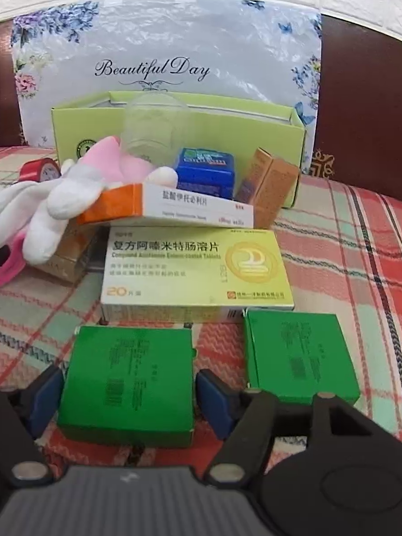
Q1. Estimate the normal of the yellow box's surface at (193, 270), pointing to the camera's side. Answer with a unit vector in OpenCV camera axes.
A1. [0.12, -0.64, -0.76]

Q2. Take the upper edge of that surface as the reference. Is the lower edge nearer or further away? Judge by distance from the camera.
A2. nearer

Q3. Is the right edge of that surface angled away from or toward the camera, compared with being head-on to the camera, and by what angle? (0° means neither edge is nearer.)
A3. 8° away

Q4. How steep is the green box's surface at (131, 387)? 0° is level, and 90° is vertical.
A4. 3°

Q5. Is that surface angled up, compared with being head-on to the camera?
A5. yep

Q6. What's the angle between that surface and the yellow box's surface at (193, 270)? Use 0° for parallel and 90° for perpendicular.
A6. 10°

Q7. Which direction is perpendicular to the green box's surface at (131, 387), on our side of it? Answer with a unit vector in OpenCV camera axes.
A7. [0.12, -0.77, -0.63]

